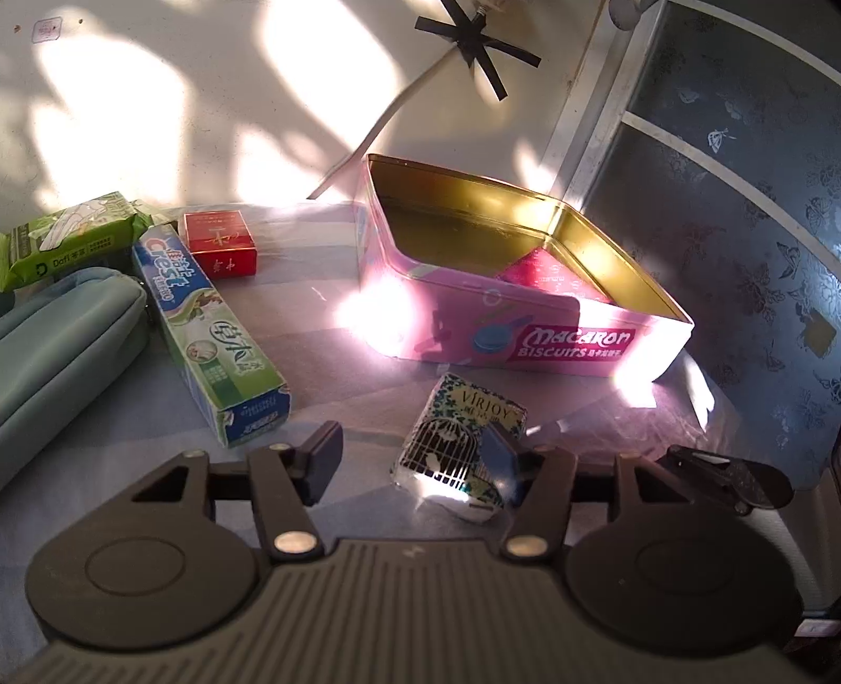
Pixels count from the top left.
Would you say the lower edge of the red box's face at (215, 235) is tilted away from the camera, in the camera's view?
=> no
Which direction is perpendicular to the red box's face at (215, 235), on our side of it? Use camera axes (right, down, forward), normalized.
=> x=0.28, y=-0.78, z=-0.56
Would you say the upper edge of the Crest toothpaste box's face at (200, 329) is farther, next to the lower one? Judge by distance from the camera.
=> yes
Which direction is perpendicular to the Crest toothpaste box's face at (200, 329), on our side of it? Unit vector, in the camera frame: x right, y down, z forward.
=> x=0.27, y=-0.75, z=-0.60
